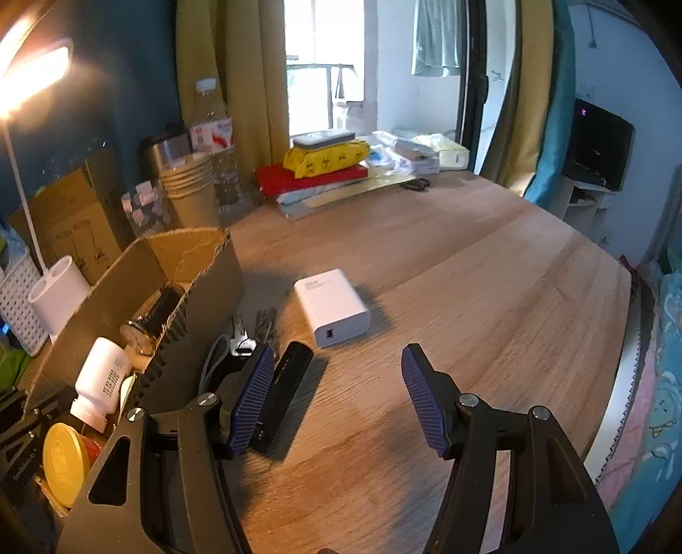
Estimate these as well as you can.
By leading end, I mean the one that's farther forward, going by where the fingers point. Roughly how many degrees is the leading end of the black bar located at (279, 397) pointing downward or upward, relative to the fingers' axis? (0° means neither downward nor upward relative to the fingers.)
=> Upward by 29 degrees
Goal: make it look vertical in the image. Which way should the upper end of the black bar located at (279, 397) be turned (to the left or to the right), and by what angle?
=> Turn it to the left by 22 degrees
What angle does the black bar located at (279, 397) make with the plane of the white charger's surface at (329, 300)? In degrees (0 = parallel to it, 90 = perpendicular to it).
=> 1 degree
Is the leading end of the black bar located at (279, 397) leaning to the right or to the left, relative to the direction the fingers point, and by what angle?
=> To the right by 18 degrees
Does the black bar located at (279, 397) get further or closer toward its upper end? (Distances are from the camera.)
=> Further
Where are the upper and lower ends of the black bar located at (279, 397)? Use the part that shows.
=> (302, 342) and (257, 452)
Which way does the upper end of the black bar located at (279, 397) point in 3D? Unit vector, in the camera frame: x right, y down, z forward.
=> (0.26, -0.67, 0.70)
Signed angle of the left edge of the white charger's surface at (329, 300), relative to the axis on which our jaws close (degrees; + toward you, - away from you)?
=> -3
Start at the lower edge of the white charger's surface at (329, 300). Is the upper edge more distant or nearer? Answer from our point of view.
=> More distant
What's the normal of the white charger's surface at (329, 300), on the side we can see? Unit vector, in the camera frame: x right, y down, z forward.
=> (-0.03, -0.74, -0.67)
